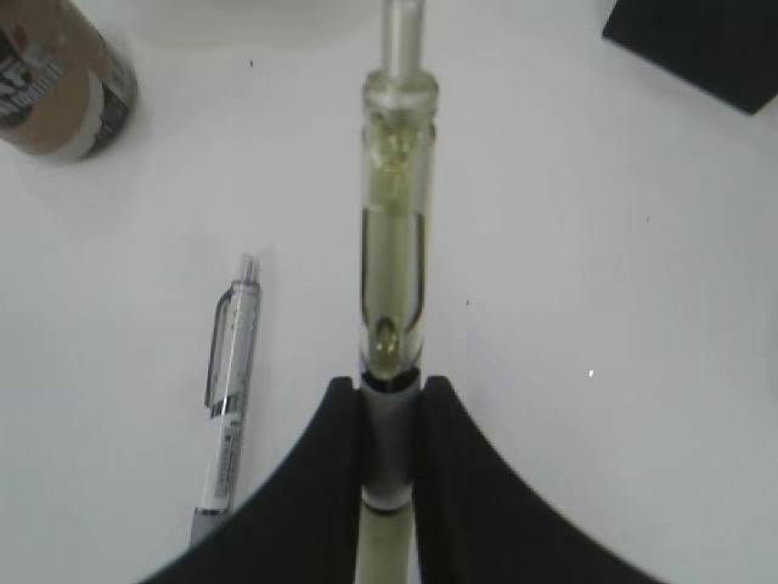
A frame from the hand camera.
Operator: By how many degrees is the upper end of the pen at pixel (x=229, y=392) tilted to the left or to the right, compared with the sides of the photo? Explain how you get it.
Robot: Ends: upper (x=244, y=255); lower (x=212, y=545)
Result: right by 6°
